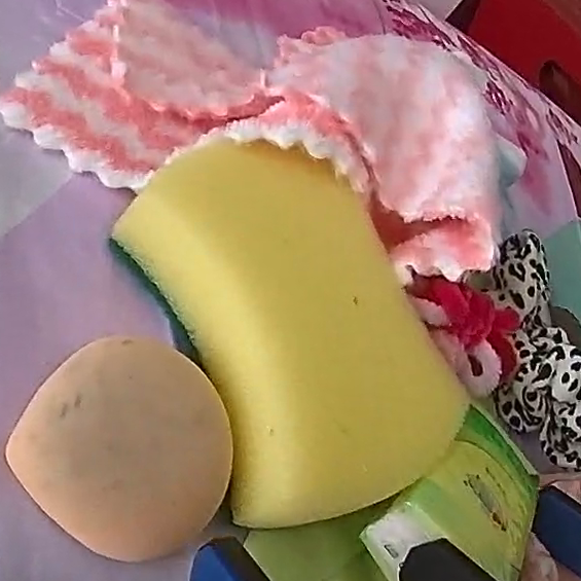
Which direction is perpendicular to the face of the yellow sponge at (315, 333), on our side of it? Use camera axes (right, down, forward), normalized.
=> (0.55, -0.42, -0.72)
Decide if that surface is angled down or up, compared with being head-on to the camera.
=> up
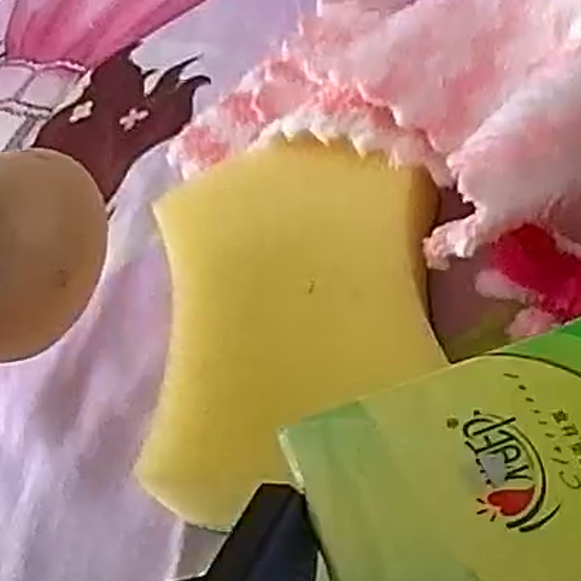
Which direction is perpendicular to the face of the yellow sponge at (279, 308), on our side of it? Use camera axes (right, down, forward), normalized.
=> (-0.37, -0.52, -0.76)
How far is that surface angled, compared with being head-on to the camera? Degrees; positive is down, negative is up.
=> -33
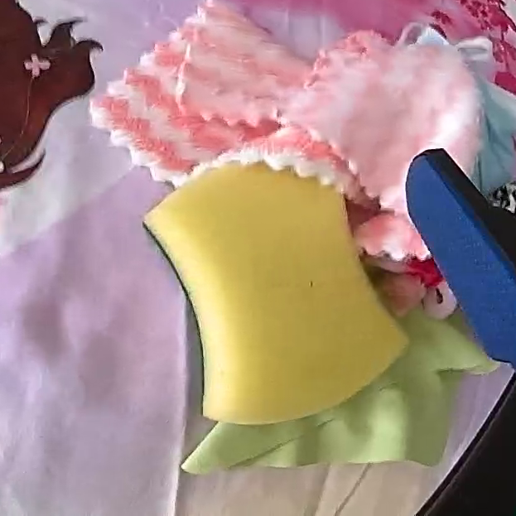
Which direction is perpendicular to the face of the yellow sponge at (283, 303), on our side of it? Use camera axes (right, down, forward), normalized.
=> (0.33, -0.15, -0.93)
